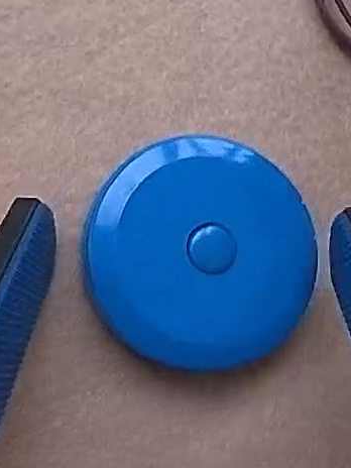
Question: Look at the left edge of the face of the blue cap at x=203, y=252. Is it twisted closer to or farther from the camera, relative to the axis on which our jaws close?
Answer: closer

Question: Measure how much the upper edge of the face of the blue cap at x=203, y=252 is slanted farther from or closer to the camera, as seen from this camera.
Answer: farther by 4 degrees

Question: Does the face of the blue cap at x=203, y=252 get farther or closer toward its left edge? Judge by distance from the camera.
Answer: closer

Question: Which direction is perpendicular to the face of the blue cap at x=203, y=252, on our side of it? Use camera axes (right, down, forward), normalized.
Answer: [0.20, -0.10, -0.97]

